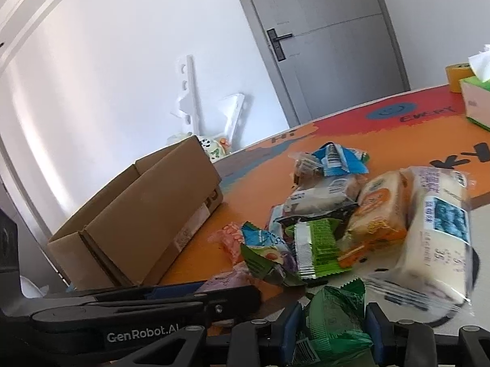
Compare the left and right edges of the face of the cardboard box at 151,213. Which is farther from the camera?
Right.
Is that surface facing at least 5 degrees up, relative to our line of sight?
Yes.
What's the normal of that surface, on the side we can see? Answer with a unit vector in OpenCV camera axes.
(0.75, -0.26, -0.61)
